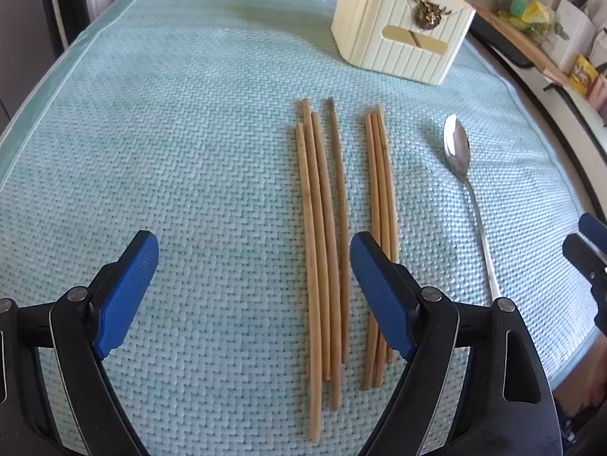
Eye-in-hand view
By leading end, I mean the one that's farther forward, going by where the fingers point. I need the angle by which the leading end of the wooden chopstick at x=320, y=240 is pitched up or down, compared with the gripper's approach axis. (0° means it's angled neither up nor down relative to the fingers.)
up by 34°
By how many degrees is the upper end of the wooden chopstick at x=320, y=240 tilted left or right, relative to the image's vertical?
left by 4°
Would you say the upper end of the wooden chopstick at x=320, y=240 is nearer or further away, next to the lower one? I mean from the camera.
further away
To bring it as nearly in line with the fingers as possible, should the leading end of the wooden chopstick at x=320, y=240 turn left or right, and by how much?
turn it left by 3°
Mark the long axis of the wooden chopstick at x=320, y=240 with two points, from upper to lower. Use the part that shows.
x=304, y=98 and x=326, y=380
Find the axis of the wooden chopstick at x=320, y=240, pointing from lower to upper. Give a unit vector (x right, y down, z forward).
(-0.06, -0.90, 0.44)
